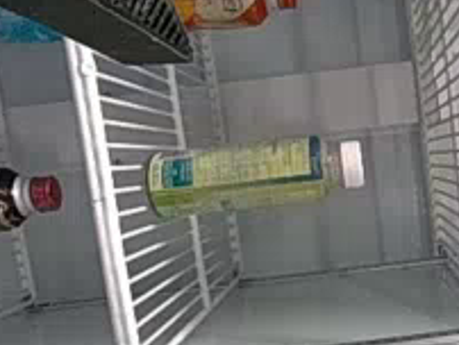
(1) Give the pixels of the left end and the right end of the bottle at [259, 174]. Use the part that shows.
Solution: [148, 191] and [361, 159]
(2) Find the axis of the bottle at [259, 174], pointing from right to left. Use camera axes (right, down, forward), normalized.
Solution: (-0.97, 0.16, 0.21)
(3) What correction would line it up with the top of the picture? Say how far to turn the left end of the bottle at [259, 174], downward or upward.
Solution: turn it 9° upward
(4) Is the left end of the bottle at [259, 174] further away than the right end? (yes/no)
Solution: yes
